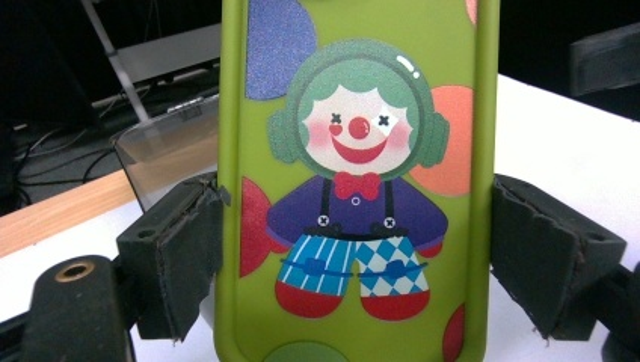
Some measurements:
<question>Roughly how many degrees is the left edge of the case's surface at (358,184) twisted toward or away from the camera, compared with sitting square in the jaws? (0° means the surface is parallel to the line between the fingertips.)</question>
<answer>Away from the camera by 1°</answer>
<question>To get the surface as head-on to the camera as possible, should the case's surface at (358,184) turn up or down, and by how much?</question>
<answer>Turn it up by 4°</answer>
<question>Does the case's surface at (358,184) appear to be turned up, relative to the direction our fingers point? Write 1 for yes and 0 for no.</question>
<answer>1</answer>
